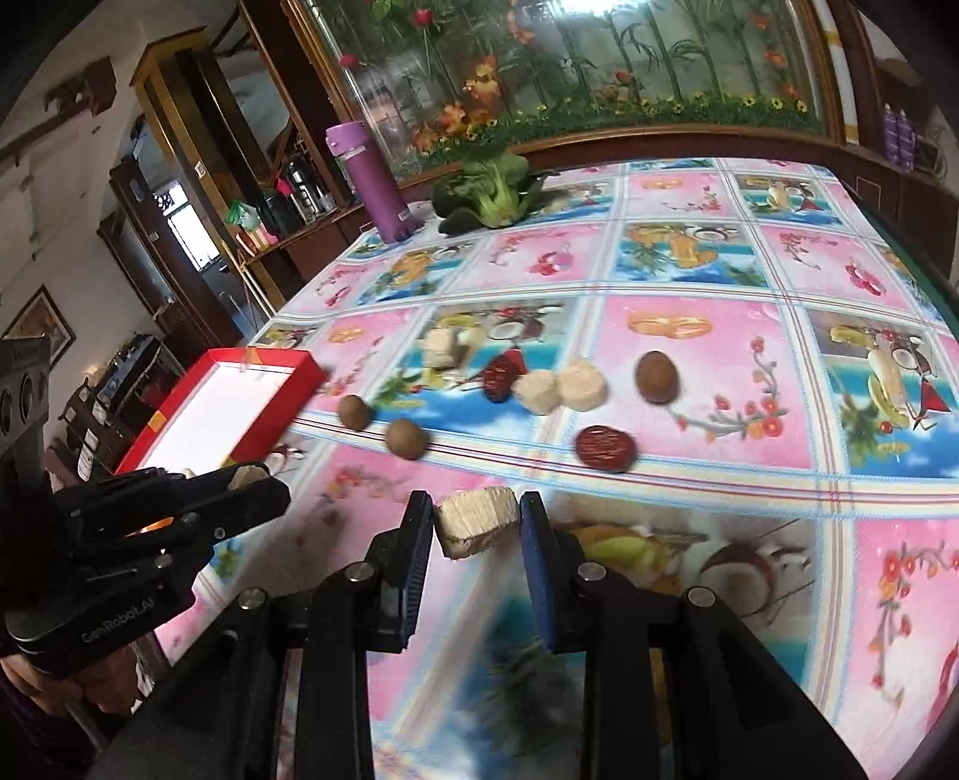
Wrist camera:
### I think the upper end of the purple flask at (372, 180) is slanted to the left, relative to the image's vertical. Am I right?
Yes

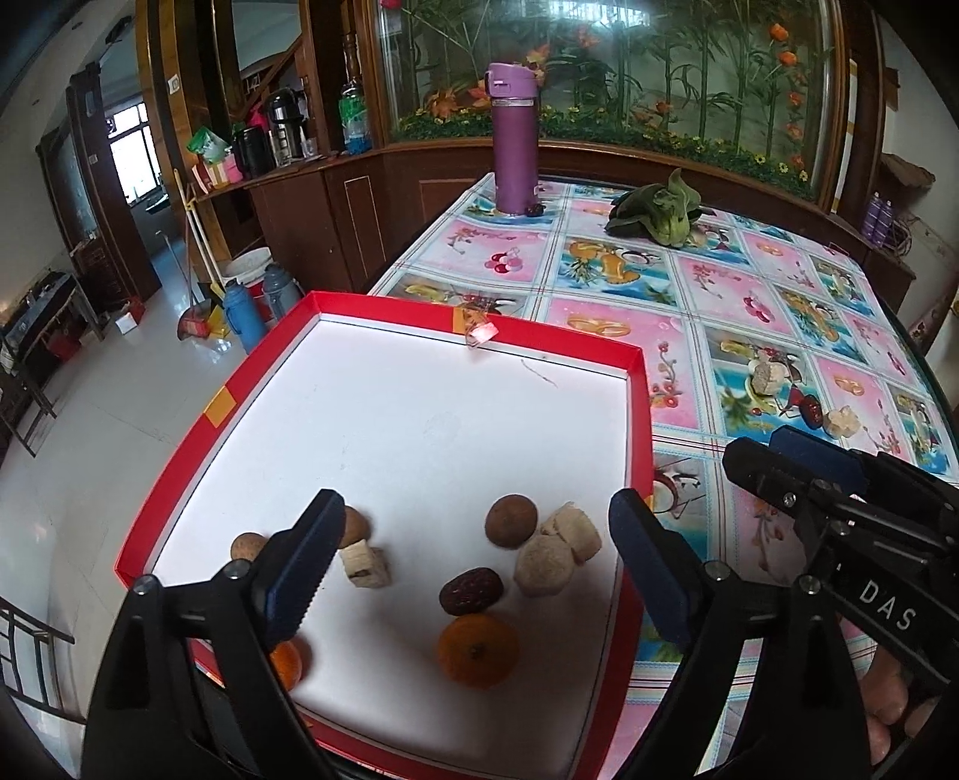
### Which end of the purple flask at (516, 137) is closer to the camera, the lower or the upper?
Upper

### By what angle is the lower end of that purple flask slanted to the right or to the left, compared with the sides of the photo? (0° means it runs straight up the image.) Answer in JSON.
{"direction": "right", "degrees": 2}

